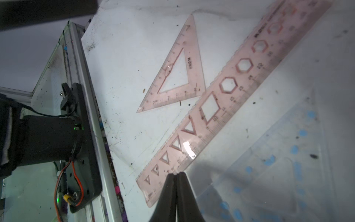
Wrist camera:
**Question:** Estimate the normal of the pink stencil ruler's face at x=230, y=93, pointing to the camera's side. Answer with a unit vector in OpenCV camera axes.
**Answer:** [-0.48, -0.14, -0.86]

